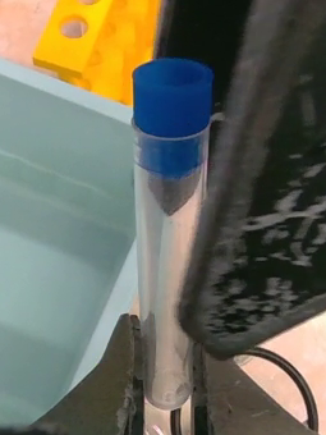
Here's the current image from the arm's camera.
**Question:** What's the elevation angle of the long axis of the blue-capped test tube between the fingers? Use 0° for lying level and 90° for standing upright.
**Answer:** 56°

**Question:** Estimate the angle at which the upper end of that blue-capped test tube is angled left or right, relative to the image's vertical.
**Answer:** right by 3°

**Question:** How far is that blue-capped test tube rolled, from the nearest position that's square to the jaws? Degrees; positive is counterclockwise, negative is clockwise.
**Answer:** -3

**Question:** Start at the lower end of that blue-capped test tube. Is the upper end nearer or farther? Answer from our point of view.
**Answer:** nearer

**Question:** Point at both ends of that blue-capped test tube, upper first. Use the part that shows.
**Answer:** <174, 59> and <158, 409>

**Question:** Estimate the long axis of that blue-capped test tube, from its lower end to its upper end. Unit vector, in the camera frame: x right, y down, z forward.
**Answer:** (0.04, -0.82, -0.57)

